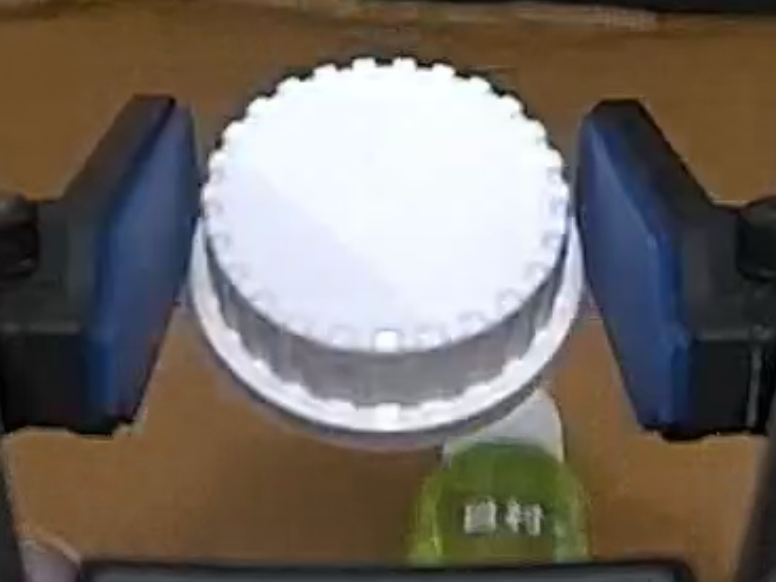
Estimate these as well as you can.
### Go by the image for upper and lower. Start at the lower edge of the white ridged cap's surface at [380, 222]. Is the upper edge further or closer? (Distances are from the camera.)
Further.

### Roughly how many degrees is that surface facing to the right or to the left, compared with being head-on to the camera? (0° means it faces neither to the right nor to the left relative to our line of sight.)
3° to the left.

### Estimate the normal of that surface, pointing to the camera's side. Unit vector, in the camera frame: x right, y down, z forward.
(-0.03, -0.57, -0.82)

